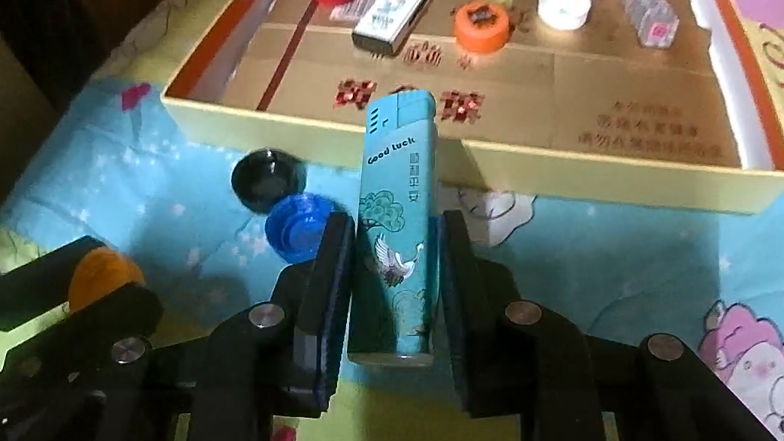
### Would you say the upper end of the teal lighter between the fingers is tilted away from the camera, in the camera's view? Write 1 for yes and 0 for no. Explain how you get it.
Ends: upper (x=403, y=88); lower (x=390, y=366)
Axis, lower to upper (right, down, forward): (0.05, -0.92, 0.38)
Result: 1

